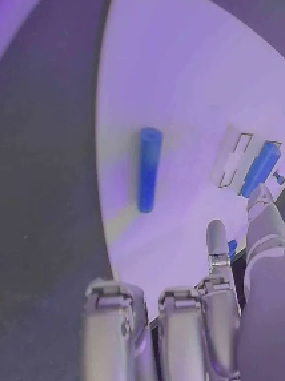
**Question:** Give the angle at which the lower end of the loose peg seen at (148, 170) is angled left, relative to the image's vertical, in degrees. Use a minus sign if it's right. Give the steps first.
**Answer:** Ends: lower (145, 212); upper (153, 128)
Result: 6

